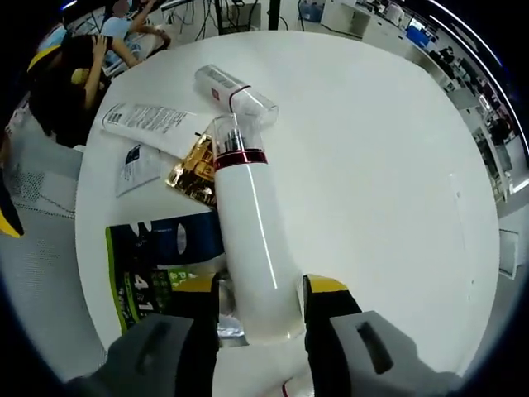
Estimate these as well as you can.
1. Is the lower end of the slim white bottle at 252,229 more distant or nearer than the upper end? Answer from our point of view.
Nearer.
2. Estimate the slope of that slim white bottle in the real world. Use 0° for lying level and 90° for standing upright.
1 degree.
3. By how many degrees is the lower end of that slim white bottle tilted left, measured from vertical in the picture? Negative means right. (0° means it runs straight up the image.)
-11
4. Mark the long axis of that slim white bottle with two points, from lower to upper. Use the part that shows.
276,342 and 232,114
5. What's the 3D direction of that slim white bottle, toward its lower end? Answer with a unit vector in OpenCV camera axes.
(0.20, 0.93, -0.30)
